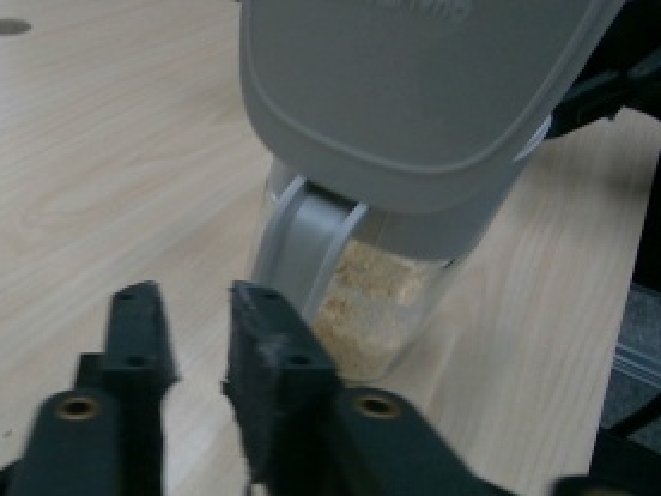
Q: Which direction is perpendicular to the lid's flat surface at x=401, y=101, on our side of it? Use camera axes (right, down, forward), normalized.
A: [-0.40, 0.43, -0.81]
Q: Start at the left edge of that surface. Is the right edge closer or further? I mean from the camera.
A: Closer
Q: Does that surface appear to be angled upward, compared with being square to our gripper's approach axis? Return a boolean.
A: False
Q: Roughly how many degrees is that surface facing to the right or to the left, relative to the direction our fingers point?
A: Left by 42 degrees
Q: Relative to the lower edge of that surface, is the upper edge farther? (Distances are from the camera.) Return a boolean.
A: False
